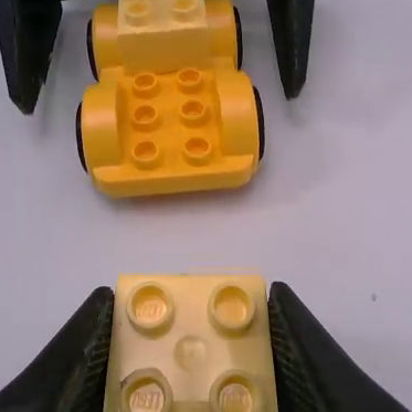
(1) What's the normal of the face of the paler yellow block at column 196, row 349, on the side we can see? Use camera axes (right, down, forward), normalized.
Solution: x=0.05, y=-0.48, z=-0.88
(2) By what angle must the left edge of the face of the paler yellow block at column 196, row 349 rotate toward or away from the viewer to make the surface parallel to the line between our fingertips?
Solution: Turn it 2° away from the viewer
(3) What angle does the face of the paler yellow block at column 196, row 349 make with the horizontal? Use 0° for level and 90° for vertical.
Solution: 5°
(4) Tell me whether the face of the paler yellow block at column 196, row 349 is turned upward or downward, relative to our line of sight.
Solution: Upward
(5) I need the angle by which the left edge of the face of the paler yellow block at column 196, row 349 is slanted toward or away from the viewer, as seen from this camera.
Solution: 2° toward the viewer
